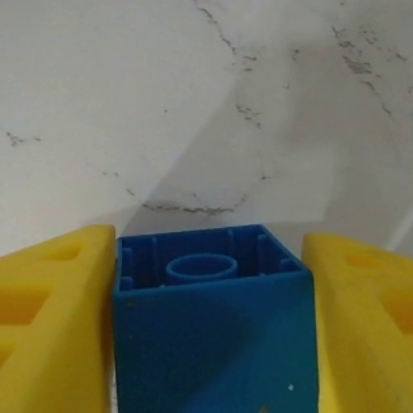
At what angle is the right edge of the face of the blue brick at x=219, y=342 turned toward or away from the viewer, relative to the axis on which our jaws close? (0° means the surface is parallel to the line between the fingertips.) away by 9°
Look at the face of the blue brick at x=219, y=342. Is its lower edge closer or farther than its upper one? farther
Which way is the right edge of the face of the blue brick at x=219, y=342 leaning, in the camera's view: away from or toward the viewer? away
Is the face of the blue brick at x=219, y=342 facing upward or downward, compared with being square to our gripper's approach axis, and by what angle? up by 30°
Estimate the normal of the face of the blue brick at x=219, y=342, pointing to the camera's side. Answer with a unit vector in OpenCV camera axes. x=0.13, y=0.20, z=-0.97
